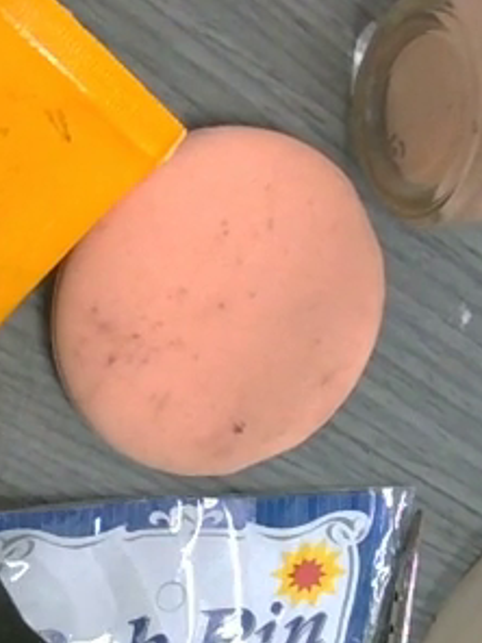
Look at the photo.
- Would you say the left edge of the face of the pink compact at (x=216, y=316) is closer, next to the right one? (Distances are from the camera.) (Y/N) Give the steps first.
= Normal (right, down, forward): [0.46, 0.20, -0.86]
Result: Y
